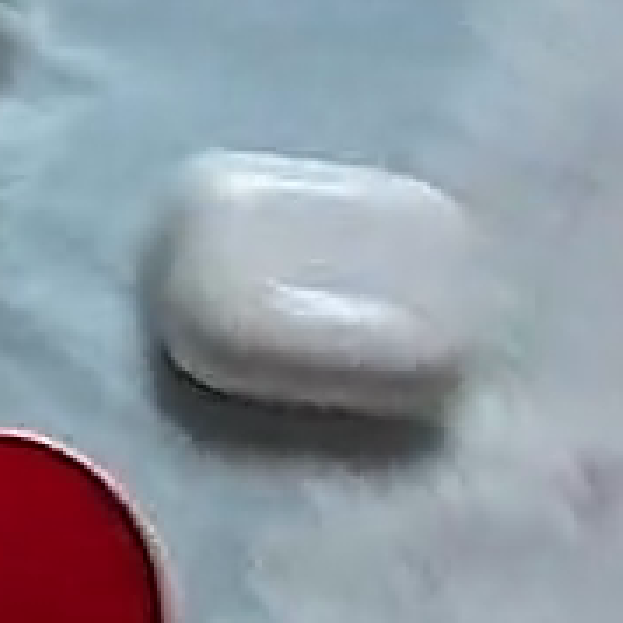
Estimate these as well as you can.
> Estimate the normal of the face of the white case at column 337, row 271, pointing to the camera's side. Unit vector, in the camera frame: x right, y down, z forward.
x=0.40, y=-0.40, z=-0.83
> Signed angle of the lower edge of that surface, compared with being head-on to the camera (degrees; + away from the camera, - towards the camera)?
-27
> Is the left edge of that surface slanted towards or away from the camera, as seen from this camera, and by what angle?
Towards the camera by 26°
